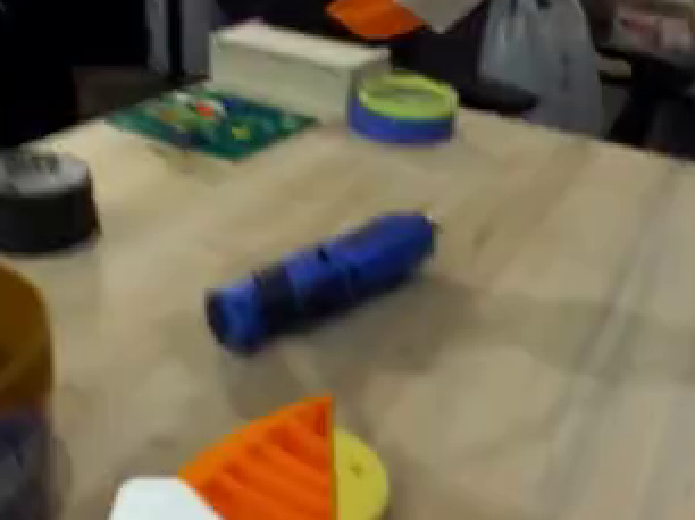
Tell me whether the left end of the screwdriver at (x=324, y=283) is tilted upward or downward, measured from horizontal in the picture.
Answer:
Down
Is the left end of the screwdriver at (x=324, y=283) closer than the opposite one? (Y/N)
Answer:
Y
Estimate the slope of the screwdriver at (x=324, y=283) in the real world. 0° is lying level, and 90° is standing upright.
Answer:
3 degrees
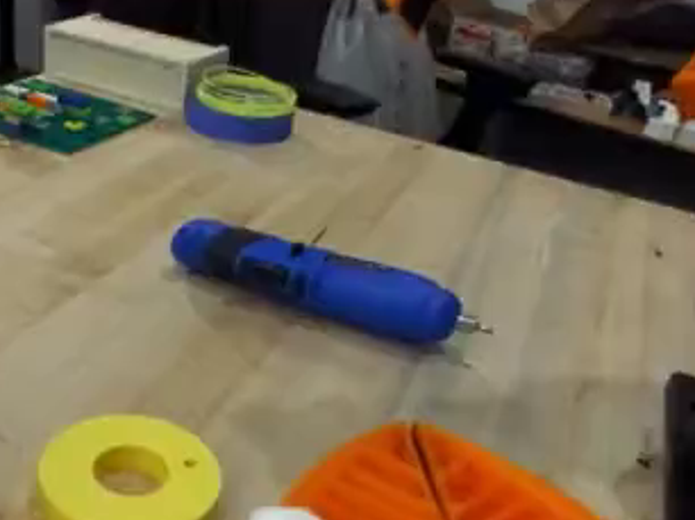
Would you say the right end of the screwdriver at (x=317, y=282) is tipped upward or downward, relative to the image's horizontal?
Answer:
Down
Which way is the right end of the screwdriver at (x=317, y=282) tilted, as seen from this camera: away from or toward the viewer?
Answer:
Toward
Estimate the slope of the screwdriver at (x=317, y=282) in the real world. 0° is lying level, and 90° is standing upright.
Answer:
2 degrees
